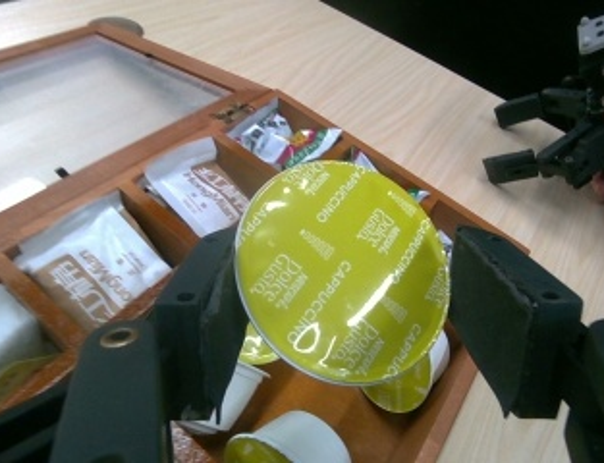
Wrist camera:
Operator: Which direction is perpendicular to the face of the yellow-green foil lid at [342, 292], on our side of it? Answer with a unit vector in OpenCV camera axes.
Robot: (0.11, -0.27, -0.96)
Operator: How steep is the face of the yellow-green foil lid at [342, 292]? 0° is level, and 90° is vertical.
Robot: 25°
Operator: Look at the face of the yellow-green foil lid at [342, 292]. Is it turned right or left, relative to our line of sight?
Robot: Right
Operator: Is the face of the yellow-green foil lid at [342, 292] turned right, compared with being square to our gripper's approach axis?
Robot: Yes
